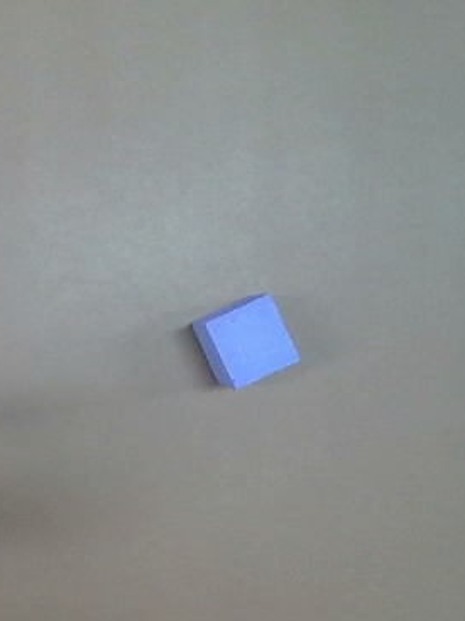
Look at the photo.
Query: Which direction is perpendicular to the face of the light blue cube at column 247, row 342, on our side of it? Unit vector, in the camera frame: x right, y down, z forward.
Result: x=0.27, y=-0.05, z=-0.96
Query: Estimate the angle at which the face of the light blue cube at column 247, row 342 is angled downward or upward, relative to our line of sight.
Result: 0 degrees
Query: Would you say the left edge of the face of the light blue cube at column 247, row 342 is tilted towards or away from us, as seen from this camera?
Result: towards
